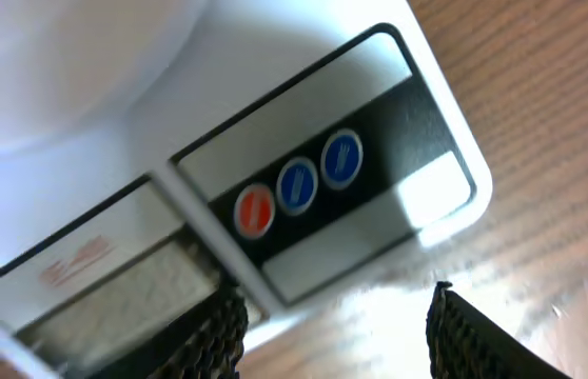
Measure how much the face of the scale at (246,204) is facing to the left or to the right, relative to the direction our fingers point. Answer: to the right by 4 degrees
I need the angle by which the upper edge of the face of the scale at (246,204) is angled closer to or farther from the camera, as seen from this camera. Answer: closer to the camera by 19 degrees
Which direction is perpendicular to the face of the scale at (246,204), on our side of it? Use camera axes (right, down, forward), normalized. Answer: (-0.05, 0.27, -0.96)
